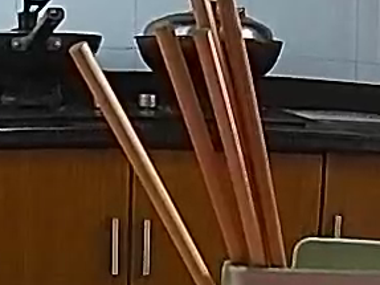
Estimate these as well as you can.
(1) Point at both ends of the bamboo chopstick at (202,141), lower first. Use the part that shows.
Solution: (241,260) and (161,24)
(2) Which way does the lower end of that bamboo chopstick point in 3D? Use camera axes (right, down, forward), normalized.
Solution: x=0.29, y=0.85, z=0.44
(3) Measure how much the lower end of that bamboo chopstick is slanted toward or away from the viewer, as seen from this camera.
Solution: Away by 27°.
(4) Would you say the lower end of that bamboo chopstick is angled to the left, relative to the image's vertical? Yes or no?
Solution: No.
